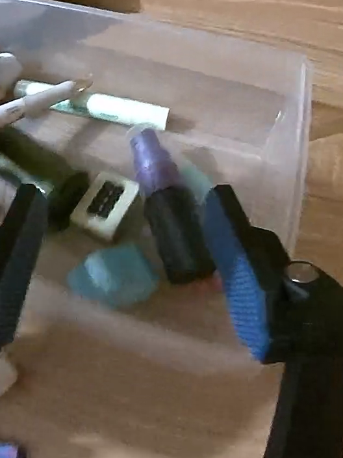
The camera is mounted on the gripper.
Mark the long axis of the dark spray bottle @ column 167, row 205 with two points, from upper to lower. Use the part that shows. column 141, row 127 and column 193, row 282
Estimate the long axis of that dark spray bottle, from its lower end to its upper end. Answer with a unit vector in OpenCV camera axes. (-0.28, -0.84, 0.46)
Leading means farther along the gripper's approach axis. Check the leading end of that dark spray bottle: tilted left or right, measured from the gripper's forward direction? left
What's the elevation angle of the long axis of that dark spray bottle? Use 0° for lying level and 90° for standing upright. 2°
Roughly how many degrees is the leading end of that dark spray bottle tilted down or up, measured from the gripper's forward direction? up by 26°
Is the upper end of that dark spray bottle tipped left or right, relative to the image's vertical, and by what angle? left by 19°
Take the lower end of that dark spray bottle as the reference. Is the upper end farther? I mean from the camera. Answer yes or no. yes
